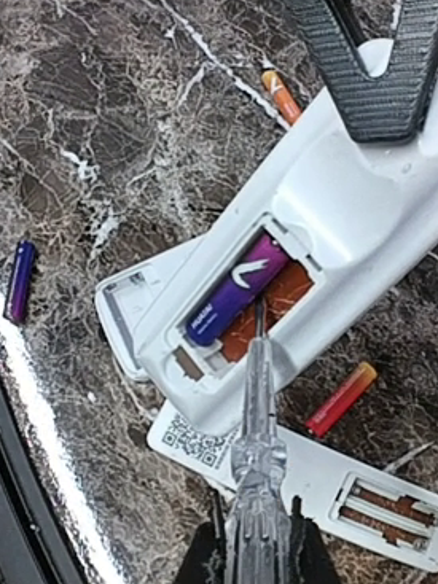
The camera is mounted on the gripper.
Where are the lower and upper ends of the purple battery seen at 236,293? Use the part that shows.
194,343 and 278,243

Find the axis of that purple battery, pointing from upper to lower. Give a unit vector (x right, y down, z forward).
[-0.56, 0.68, 0.48]

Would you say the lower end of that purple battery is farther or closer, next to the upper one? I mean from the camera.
Farther

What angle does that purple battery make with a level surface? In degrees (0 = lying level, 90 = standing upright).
42 degrees

